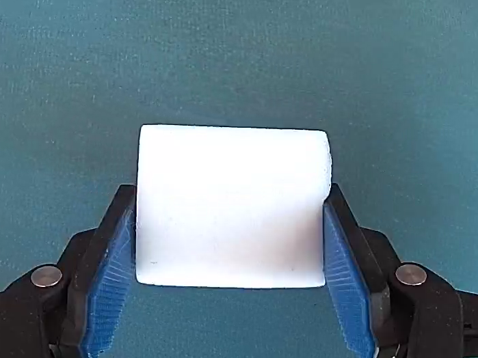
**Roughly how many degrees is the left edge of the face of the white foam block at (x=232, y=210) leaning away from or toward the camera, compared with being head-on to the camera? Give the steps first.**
Normal (right, down, forward): (0.15, 0.00, -0.99)
Result: 7 degrees toward the camera.

